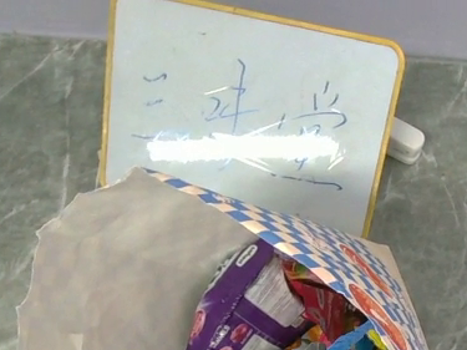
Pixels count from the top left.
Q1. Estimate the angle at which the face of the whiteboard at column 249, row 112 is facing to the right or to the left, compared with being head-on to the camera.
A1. 14° to the left.

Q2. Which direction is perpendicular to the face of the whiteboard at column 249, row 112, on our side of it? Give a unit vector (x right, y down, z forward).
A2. x=-0.28, y=0.05, z=-0.96

